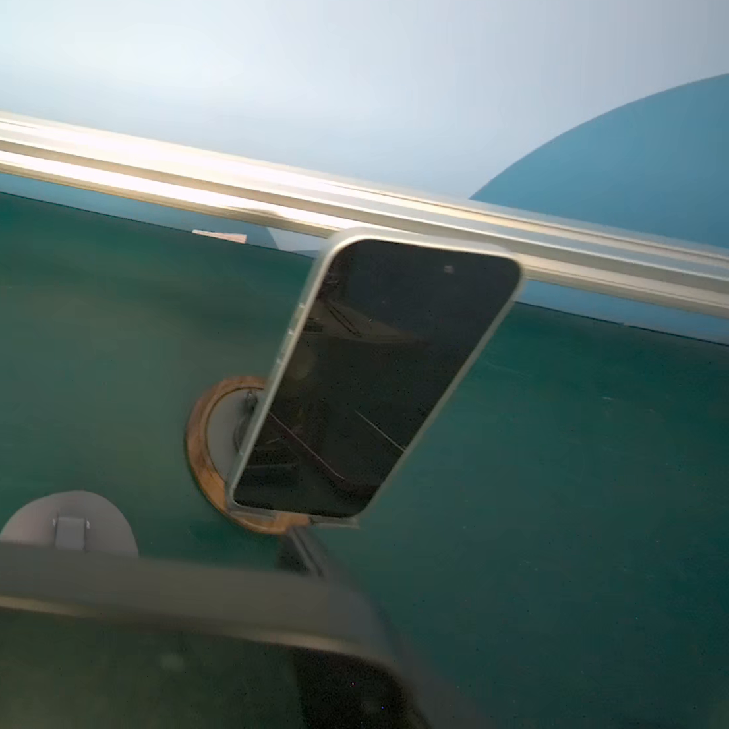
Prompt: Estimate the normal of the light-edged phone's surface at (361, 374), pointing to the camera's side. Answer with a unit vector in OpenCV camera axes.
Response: (0.35, 0.62, -0.70)

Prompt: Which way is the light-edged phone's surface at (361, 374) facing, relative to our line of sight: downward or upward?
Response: downward

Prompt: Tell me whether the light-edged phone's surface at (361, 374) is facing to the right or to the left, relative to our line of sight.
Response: to the right

